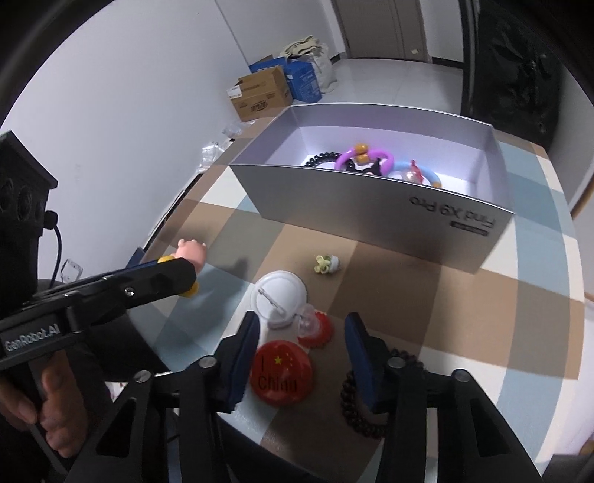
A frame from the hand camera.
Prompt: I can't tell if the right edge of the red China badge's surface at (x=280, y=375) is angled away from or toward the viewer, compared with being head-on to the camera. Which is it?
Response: toward the viewer

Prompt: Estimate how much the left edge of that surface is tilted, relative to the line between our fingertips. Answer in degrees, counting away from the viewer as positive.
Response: 19

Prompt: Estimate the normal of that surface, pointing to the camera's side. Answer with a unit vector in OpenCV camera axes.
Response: x=-0.34, y=-0.52, z=-0.79

